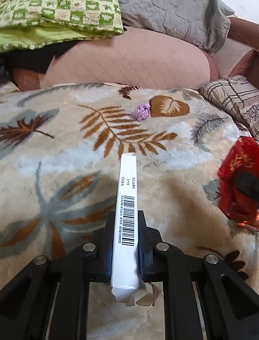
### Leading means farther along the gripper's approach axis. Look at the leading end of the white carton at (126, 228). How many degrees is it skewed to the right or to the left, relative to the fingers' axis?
2 degrees to the right

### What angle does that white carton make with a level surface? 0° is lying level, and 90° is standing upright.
13 degrees

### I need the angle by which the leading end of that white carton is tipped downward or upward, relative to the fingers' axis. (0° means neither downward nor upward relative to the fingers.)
20 degrees upward

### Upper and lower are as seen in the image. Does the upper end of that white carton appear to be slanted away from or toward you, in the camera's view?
away from me

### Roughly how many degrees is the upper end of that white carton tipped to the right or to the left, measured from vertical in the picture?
2 degrees to the right

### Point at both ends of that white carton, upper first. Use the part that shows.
(128, 152) and (124, 302)

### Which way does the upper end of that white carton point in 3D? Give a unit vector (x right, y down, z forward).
[0.01, -0.56, 0.83]

